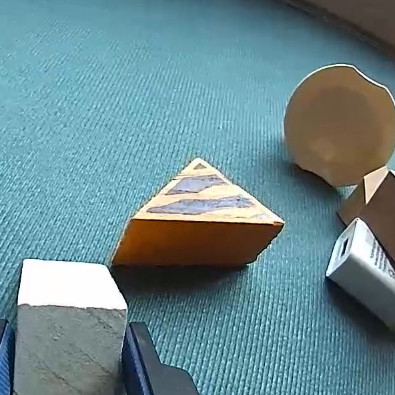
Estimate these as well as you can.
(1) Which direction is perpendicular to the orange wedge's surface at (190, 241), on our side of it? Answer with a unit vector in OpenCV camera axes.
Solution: [0.22, 0.77, -0.60]
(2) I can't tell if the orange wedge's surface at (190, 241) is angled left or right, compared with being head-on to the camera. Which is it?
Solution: Right.
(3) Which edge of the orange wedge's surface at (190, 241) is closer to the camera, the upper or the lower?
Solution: Upper.
